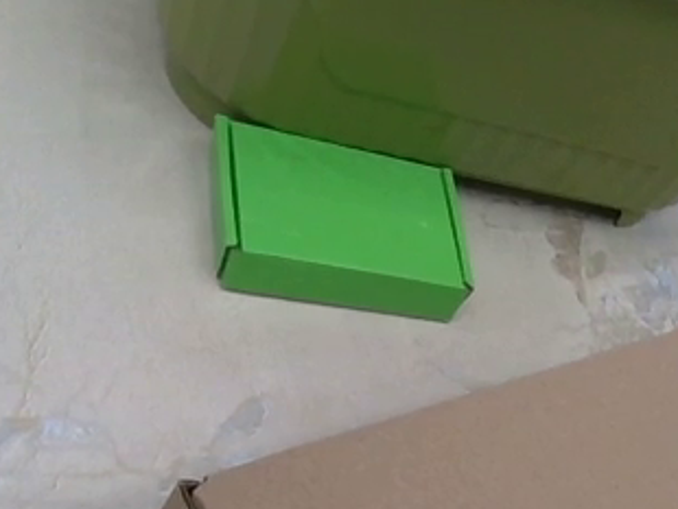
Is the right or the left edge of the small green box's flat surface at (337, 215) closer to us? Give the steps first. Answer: Normal (right, down, forward): x=0.36, y=-0.61, z=-0.70
Result: left
